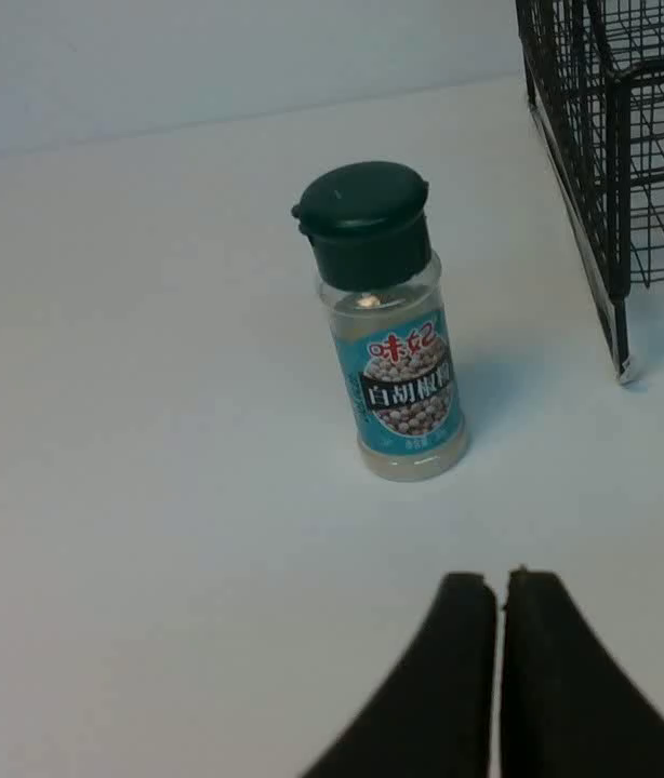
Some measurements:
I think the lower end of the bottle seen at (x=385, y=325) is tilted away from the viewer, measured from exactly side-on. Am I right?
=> yes
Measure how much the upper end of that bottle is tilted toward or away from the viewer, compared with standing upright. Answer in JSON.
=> {"direction": "away", "degrees": 6}
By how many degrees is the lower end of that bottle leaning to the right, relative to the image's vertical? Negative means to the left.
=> 12
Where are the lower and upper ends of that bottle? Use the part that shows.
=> (x=418, y=480) and (x=351, y=164)
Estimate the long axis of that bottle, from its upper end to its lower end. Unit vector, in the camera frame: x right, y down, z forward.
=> [0.21, 0.81, 0.55]
